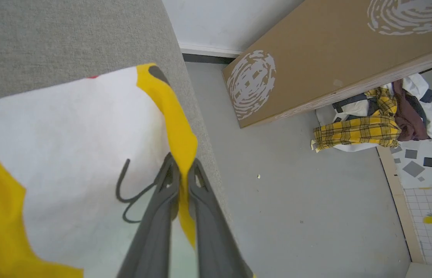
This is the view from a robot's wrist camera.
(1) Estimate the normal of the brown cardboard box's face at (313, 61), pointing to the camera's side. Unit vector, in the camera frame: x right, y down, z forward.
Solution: x=-0.72, y=0.21, z=-0.67
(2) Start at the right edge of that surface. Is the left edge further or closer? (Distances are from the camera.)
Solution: further
